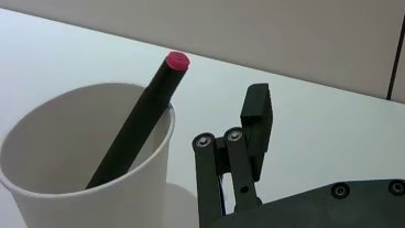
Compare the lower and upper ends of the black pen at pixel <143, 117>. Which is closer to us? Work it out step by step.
Ends: upper <181, 53>; lower <99, 192>
Axis, lower to upper (right, down, forward): x=0.44, y=-0.79, z=-0.42
Result: the upper end
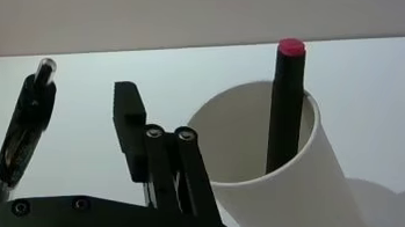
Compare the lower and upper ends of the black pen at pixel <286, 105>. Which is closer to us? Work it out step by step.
Ends: upper <292, 38>; lower <280, 176>
Axis, lower to upper (right, down, forward): x=0.08, y=-0.86, z=-0.50
Result: the upper end
